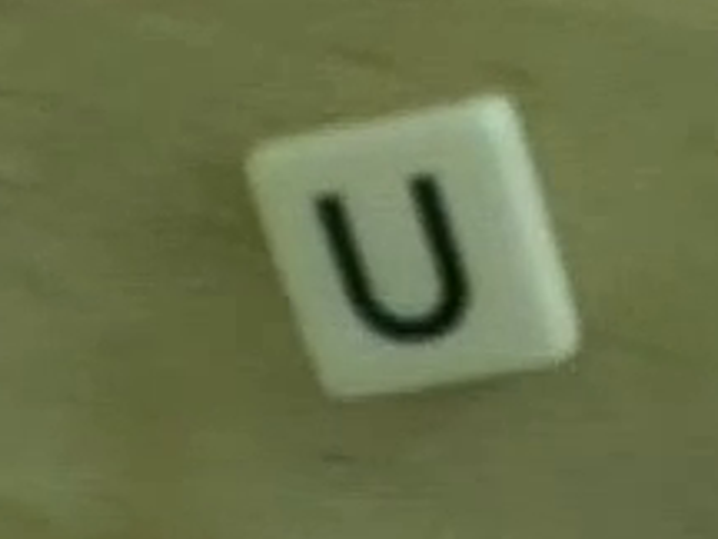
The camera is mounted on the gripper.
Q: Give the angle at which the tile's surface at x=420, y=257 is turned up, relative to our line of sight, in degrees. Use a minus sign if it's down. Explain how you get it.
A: Normal (right, down, forward): [-0.31, 0.33, -0.89]
Result: -20
